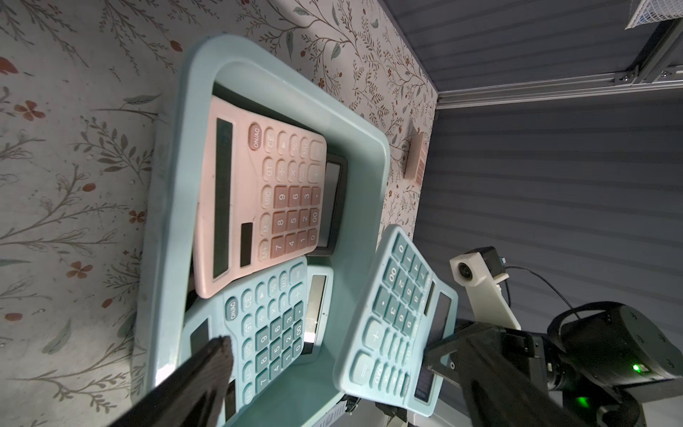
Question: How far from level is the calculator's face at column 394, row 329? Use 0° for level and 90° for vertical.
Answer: 10 deg

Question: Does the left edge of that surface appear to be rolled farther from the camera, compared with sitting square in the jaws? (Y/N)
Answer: N

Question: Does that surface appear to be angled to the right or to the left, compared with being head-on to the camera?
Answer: to the right

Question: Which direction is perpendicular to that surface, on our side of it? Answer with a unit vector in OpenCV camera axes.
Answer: (0.73, 0.02, -0.68)

